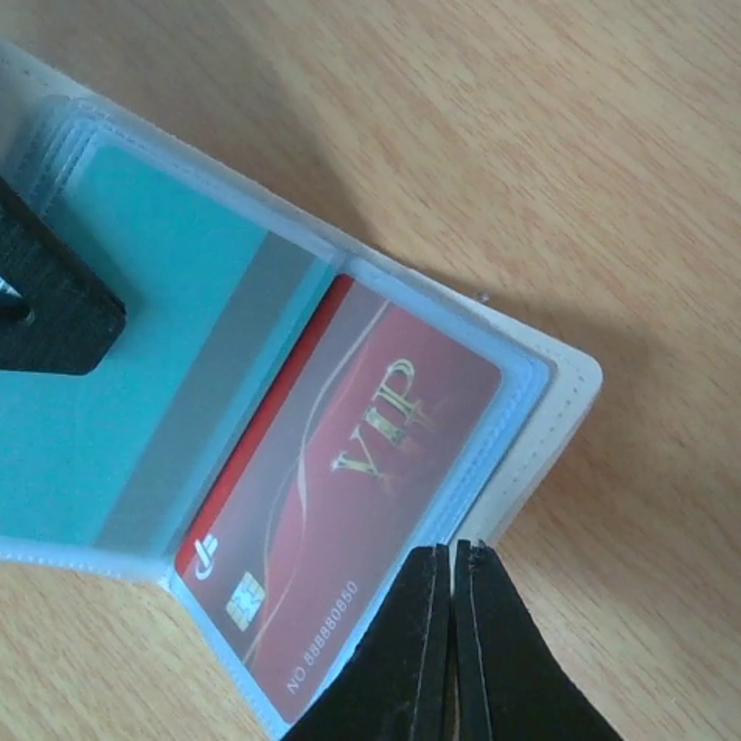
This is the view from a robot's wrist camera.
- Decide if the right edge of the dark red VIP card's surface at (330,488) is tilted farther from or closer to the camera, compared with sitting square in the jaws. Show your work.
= Normal (right, down, forward): [-0.59, -0.23, -0.78]
Line between the fingertips: [0.99, 0.00, -0.13]
Result: closer to the camera
